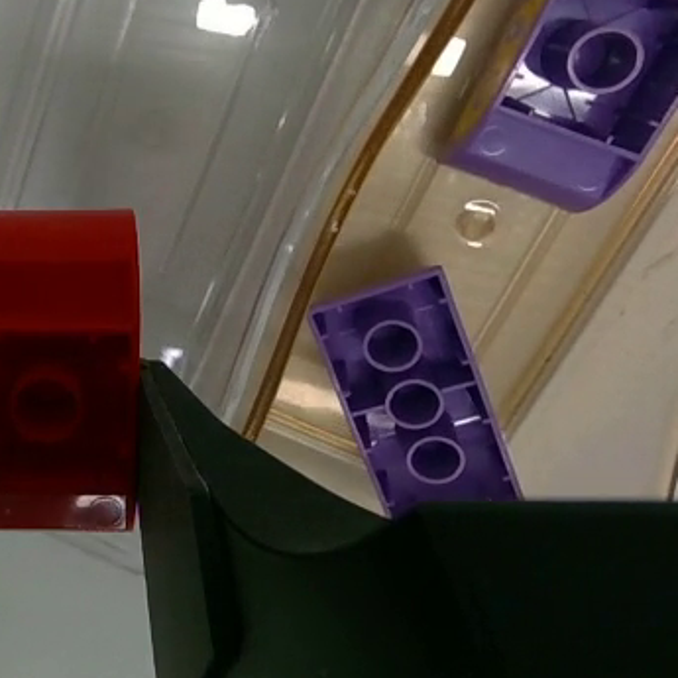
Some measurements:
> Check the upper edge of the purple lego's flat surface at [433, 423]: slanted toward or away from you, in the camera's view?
Toward.
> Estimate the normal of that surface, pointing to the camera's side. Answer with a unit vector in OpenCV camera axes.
(0.02, 0.37, -0.93)
